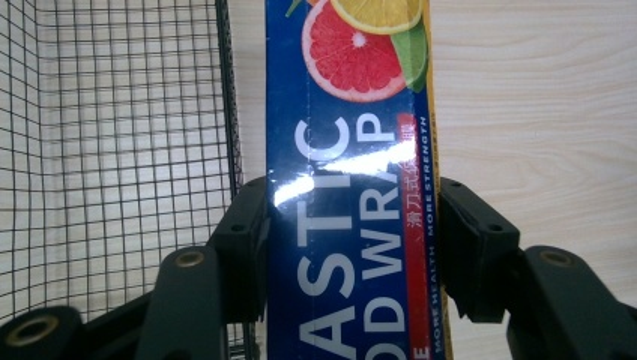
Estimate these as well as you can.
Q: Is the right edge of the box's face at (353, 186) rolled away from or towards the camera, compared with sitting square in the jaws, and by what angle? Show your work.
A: Normal (right, down, forward): x=0.00, y=-0.15, z=-0.99
Line between the fingertips: x=1.00, y=0.01, z=0.00
Result: 0°.
